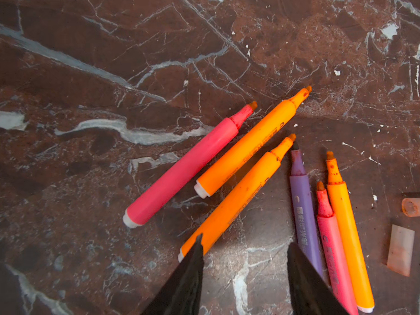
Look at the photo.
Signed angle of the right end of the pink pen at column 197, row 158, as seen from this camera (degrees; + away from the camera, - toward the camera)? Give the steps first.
Ends: right column 255, row 102; left column 126, row 225
Axis, left to right (right, down, forward): [0.74, -0.68, -0.01]
Result: -4

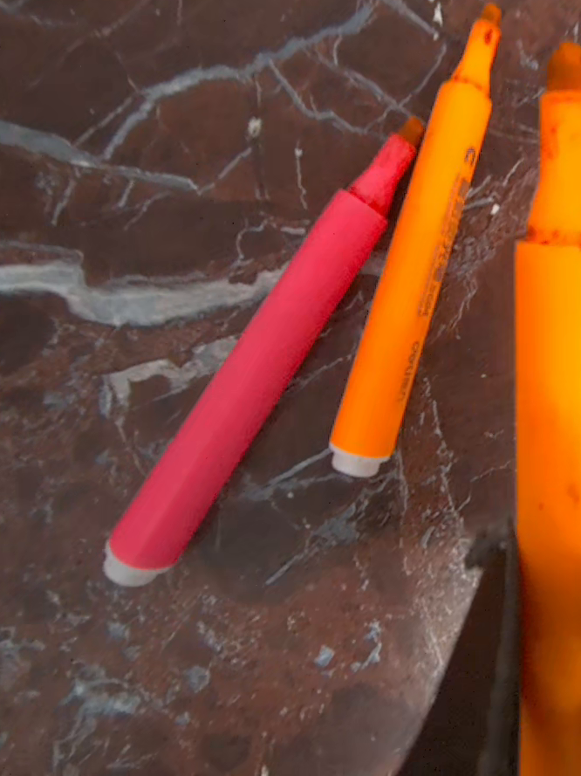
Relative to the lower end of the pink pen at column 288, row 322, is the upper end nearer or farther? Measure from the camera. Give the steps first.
Ends: upper column 418, row 119; lower column 119, row 584
Axis, lower to upper (right, down, forward): [0.50, -0.84, -0.21]
Result: nearer

